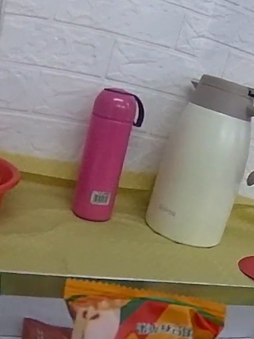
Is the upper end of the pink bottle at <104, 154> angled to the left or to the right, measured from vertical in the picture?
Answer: right
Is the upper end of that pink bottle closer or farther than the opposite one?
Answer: closer
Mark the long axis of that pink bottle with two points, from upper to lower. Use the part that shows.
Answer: <123, 90> and <86, 219>
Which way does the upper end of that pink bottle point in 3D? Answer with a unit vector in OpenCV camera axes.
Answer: (0.27, -0.95, -0.17)
